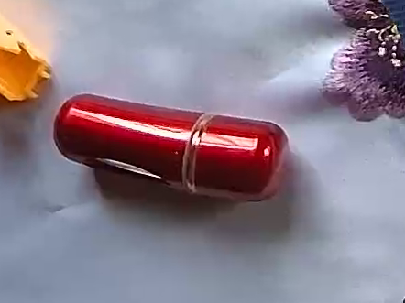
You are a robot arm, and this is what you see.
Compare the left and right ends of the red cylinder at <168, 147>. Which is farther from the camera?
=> The left end.
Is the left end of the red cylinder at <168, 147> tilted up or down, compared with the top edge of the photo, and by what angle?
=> 12° up.
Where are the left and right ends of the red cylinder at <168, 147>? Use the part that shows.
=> <55, 118> and <283, 166>
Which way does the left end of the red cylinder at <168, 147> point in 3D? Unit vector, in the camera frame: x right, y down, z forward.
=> (-0.93, -0.20, 0.32)
